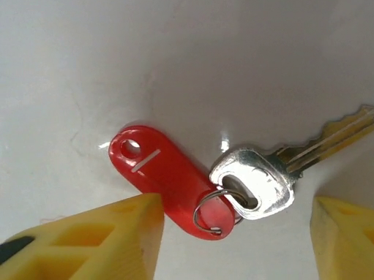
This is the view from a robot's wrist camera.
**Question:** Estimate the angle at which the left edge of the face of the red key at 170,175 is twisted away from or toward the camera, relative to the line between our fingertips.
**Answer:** Away from the camera by 5°

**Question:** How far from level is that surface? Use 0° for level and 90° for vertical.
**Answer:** 6°

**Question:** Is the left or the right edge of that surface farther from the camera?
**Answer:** The left edge

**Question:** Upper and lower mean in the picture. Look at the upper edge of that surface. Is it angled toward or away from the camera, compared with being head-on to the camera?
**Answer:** Toward the camera

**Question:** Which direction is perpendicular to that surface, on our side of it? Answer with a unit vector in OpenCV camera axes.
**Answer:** [-0.23, 0.44, -0.86]

